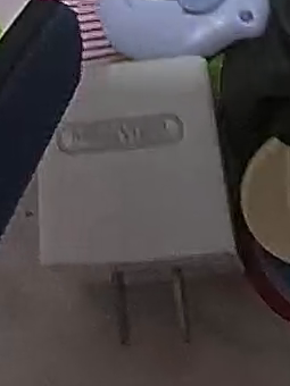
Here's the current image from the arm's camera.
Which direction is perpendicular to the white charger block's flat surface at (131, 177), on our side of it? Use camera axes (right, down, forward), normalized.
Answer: [-0.19, -0.27, -0.95]
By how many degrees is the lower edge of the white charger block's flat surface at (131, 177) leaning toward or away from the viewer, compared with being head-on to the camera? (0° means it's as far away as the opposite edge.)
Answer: toward by 17 degrees
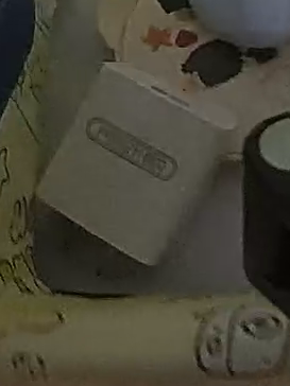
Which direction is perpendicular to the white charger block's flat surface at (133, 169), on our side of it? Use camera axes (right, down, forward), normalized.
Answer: [-0.21, 0.12, -0.97]
